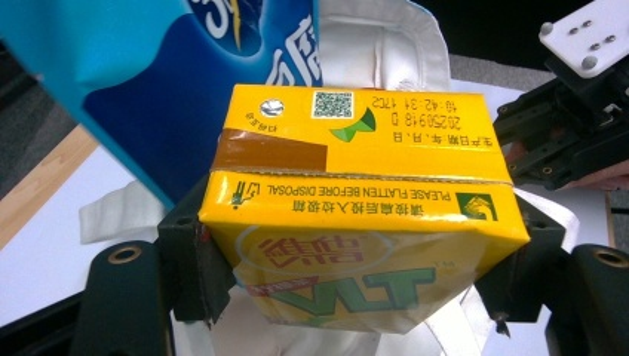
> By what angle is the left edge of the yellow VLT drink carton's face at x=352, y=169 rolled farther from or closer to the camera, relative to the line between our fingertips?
Farther from the camera by 1°.
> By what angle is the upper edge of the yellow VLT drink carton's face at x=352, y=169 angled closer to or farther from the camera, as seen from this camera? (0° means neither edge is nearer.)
Farther from the camera by 31°.
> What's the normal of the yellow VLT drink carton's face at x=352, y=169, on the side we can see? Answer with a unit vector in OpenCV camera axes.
(-0.01, -0.49, -0.87)
